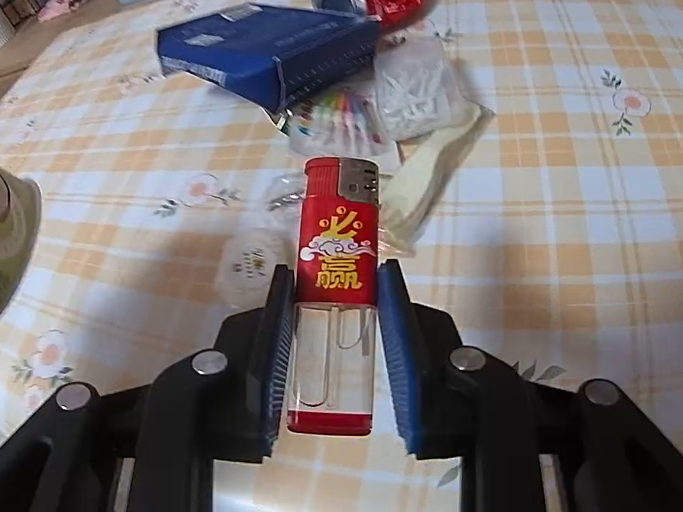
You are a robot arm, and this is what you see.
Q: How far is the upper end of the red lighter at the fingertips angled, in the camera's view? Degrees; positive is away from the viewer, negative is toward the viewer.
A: 14
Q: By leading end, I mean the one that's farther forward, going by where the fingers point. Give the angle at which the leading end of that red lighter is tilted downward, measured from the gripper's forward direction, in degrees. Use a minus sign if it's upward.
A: -46
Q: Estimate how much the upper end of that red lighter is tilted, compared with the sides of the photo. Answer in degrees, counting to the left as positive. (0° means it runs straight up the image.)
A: -4
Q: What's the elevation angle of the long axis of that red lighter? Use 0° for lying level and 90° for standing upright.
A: 11 deg
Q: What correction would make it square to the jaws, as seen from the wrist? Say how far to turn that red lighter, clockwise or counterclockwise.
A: turn it counterclockwise by 5 deg
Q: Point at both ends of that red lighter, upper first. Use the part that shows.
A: (346,158) and (326,434)
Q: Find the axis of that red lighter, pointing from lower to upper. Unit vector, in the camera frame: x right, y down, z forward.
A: [0.06, -0.95, 0.32]
